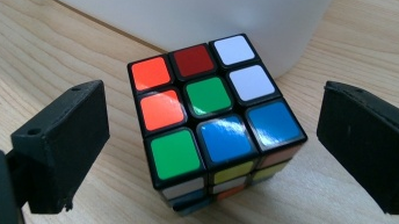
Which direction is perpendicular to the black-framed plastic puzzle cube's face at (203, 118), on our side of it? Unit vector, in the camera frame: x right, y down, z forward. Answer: x=-0.03, y=-0.46, z=-0.89
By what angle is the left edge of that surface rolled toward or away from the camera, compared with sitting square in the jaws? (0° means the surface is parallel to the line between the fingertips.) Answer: away from the camera by 3 deg
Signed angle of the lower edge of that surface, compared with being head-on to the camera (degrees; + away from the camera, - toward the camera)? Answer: -26
